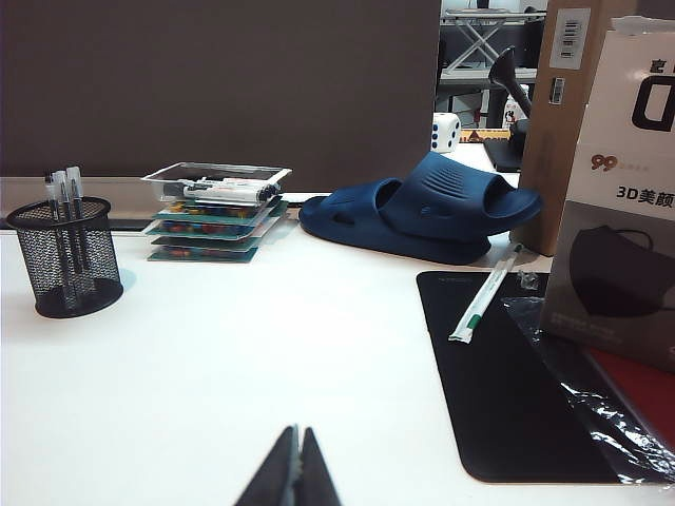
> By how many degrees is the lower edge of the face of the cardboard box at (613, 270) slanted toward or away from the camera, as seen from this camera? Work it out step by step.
Normal (right, down, forward): x=-0.62, y=0.34, z=-0.71
Result: 22 degrees away
